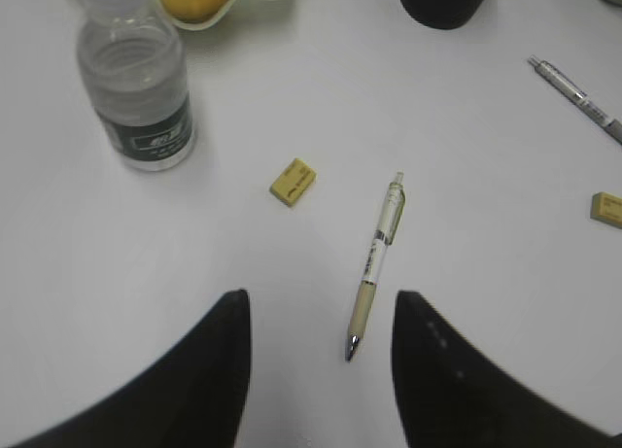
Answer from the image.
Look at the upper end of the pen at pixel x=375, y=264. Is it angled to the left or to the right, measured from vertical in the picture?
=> right
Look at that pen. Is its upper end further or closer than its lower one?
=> further
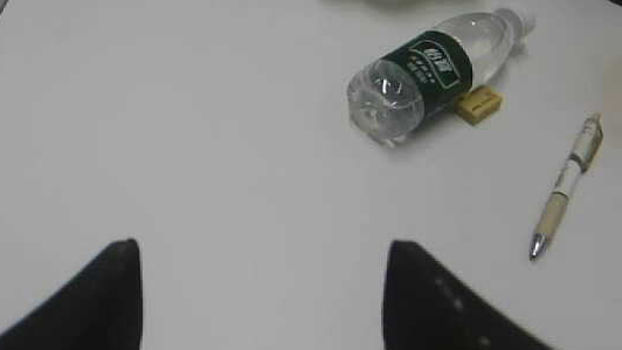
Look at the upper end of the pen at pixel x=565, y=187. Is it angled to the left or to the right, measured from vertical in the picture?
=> right
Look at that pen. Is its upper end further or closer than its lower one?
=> further
